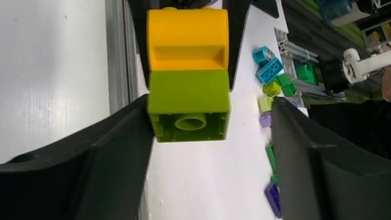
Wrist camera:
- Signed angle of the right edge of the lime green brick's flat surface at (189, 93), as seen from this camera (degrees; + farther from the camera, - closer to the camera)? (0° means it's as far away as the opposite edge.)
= -2
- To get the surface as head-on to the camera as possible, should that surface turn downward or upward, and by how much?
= turn it downward by 26 degrees
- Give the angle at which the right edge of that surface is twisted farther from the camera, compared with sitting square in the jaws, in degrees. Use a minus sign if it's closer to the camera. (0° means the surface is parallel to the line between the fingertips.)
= 4
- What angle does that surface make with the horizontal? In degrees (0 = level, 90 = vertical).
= 45 degrees
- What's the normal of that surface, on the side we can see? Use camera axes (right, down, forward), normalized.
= (-0.01, -0.39, -0.92)
